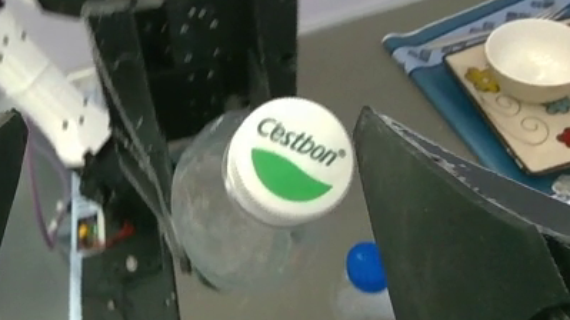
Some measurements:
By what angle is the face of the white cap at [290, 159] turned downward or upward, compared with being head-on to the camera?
14° up

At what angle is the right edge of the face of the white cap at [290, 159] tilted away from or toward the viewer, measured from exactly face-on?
18° away

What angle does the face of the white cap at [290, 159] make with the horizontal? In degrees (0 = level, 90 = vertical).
31°

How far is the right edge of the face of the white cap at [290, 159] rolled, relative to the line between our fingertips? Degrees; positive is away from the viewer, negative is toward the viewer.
8

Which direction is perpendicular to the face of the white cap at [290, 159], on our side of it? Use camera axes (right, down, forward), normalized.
(0.29, -0.22, -0.93)

